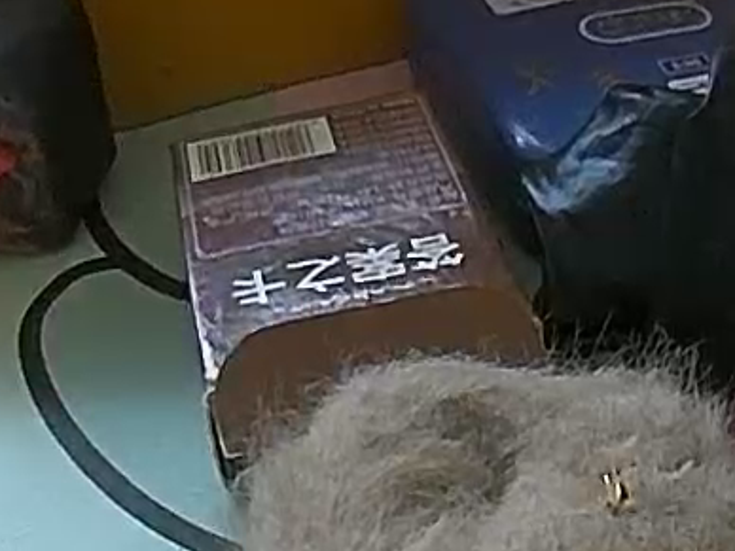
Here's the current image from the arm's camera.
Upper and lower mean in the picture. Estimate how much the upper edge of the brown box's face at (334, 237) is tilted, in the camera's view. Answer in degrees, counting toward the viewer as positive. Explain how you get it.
Normal (right, down, forward): [-0.17, -0.79, -0.59]
Result: -55

